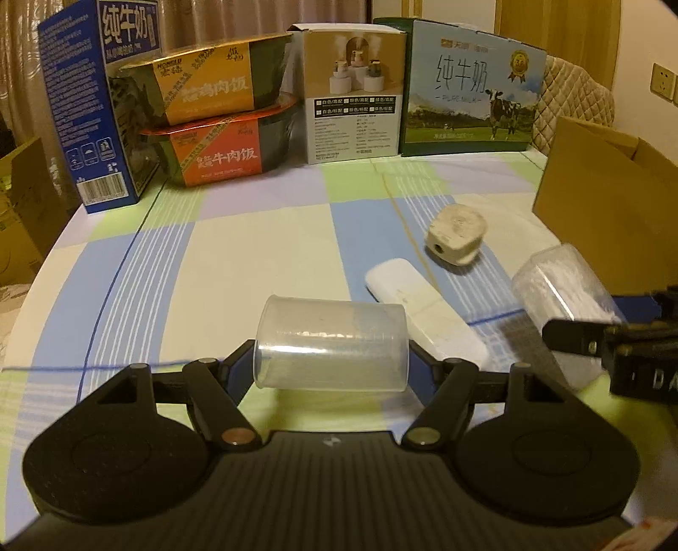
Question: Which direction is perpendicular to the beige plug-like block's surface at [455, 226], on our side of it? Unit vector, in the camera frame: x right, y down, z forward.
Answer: [-0.18, -0.55, -0.82]

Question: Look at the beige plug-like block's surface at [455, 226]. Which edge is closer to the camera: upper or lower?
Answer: lower

